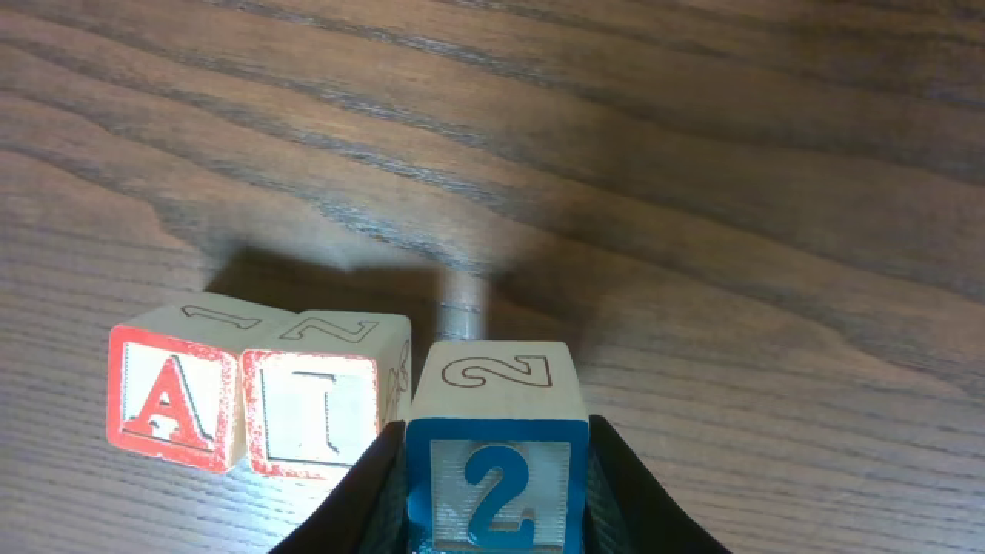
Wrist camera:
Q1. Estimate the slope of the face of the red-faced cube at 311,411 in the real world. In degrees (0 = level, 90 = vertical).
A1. 2 degrees.

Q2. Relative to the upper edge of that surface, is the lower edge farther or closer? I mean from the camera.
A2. Farther.

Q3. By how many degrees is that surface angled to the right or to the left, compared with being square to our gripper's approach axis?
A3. Left by 5 degrees.

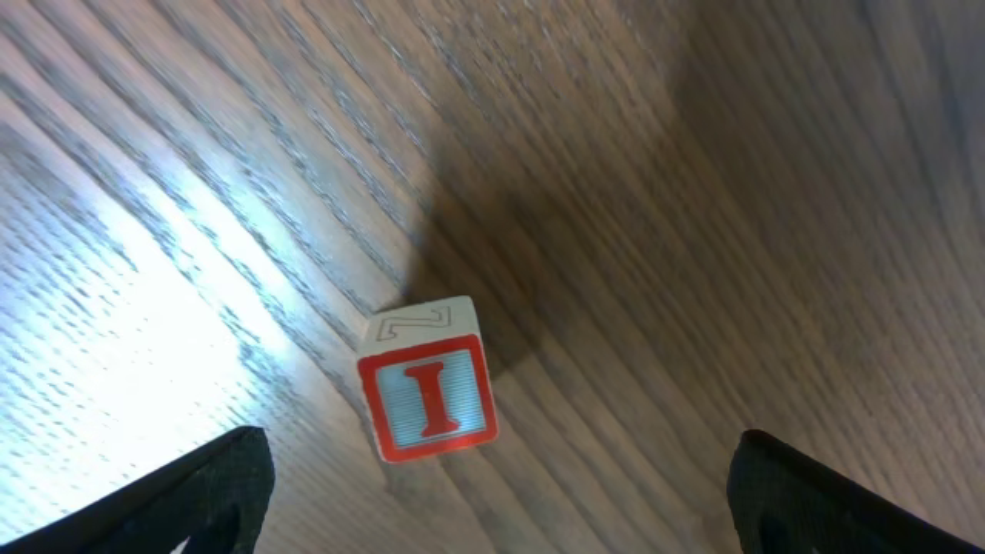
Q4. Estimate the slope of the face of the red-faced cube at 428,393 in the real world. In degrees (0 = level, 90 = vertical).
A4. 1 degree.

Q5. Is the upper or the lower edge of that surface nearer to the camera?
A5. Upper.

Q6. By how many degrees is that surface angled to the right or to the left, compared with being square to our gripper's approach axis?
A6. Right by 8 degrees.

